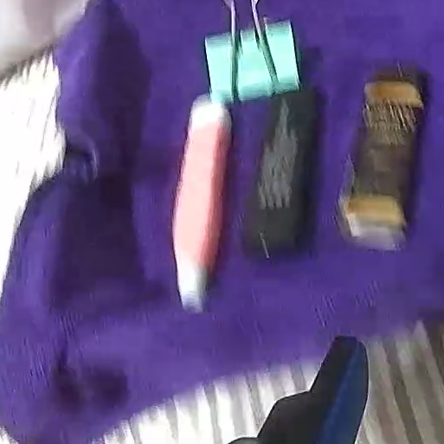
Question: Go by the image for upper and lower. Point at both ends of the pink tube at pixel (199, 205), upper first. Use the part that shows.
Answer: (215, 101) and (190, 309)

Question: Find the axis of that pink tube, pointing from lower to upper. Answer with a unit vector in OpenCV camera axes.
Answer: [0.08, -0.86, 0.50]

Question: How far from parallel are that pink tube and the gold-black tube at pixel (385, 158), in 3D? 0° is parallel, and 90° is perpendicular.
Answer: 12°

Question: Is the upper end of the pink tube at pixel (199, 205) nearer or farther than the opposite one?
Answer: farther

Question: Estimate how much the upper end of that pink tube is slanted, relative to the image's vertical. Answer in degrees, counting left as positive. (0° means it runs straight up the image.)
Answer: -7

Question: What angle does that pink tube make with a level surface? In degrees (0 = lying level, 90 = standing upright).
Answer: 2°

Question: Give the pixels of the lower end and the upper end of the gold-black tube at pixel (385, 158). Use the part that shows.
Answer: (370, 248) and (401, 69)

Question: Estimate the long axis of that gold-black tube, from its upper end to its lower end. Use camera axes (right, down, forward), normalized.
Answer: [-0.27, 0.86, -0.44]

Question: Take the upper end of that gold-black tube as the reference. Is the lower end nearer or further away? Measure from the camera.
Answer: nearer

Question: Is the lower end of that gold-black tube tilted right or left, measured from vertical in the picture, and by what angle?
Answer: 10° left

